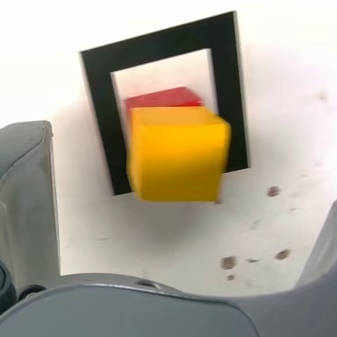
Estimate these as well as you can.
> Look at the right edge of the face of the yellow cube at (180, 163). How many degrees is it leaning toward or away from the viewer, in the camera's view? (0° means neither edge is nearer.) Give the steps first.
Normal (right, down, forward): x=0.14, y=0.41, z=-0.90
Result: away by 10 degrees
